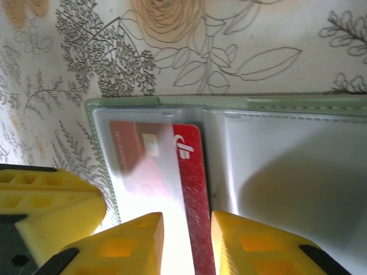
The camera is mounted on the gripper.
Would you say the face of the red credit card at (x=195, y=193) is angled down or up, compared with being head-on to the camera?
down
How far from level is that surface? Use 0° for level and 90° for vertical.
2 degrees
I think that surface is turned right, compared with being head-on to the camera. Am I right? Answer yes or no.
no
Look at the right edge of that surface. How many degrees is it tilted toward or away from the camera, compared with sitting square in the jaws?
39 degrees toward
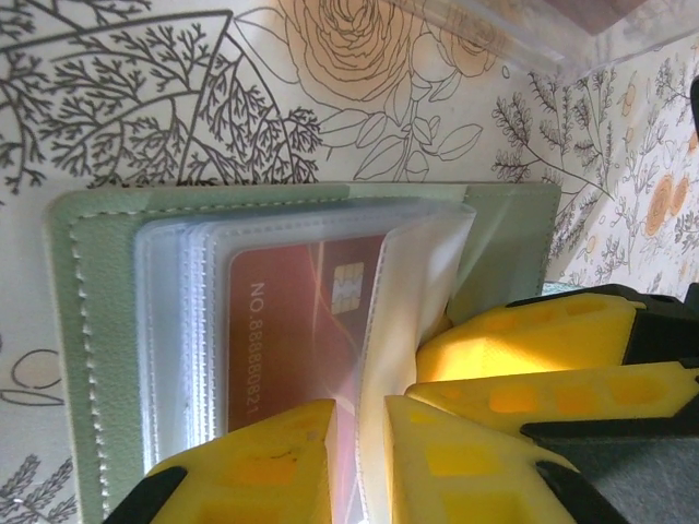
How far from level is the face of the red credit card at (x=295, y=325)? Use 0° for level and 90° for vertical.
2 degrees
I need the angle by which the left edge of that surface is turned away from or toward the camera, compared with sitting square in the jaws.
41 degrees toward
